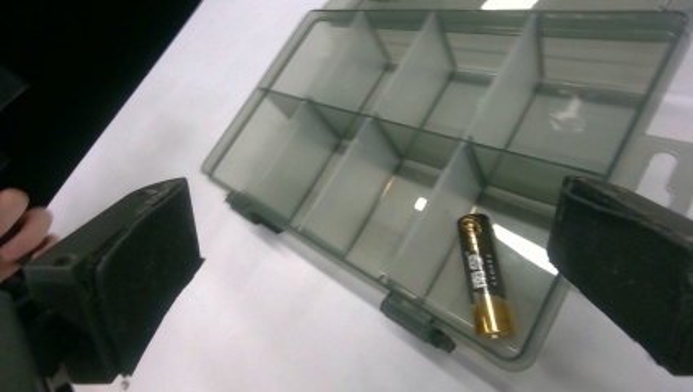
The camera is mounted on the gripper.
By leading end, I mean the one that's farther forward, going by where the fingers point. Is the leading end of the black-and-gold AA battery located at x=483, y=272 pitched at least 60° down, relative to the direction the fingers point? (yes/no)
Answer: No
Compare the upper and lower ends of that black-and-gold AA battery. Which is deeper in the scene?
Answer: The upper end
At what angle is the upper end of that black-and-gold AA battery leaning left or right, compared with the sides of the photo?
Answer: Left by 13°
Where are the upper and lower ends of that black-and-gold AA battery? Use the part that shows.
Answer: x=470, y=214 and x=498, y=336
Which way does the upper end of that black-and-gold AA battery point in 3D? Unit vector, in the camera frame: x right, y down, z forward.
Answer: x=-0.05, y=-0.89, z=0.46
